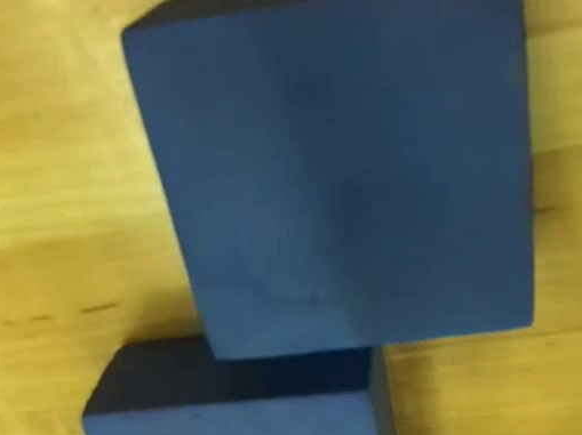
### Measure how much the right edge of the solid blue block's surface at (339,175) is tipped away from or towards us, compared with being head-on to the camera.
Towards by 7 degrees.

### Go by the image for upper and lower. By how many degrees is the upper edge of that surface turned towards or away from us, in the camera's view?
Towards by 18 degrees.

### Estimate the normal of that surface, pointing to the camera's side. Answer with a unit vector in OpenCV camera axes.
[-0.16, 0.35, -0.92]

